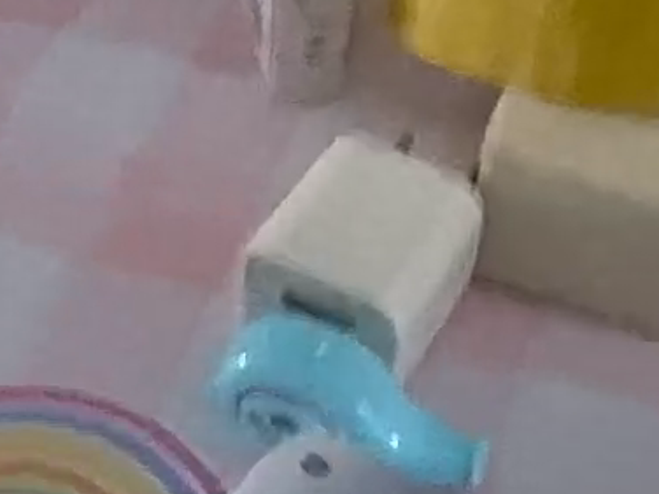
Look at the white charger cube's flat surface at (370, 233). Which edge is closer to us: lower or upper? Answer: Lower
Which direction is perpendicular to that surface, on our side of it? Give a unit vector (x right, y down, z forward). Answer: (0.03, -0.62, -0.79)
